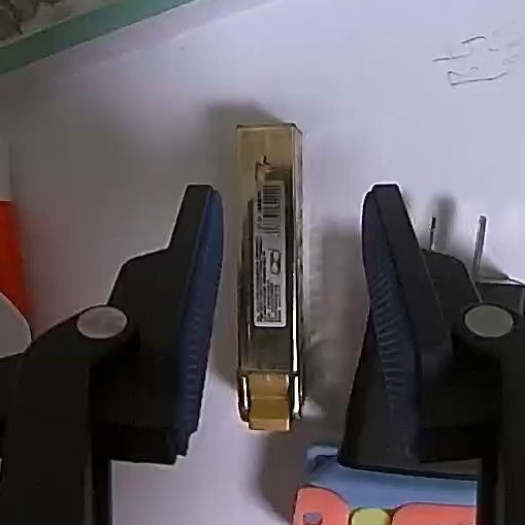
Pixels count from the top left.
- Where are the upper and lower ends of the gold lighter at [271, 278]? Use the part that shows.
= [273, 124] and [269, 430]
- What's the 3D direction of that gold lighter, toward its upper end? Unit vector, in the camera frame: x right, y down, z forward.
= [0.02, -0.99, -0.11]
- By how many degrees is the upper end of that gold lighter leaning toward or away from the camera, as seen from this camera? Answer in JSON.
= {"direction": "toward", "degrees": 8}
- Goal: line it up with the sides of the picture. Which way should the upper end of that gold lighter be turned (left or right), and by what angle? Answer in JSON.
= {"turn": "left", "degrees": 1}
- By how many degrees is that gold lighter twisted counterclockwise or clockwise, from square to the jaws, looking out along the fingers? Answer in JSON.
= {"direction": "clockwise", "degrees": 1}
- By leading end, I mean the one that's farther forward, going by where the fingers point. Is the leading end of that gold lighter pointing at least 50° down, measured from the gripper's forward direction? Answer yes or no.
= no
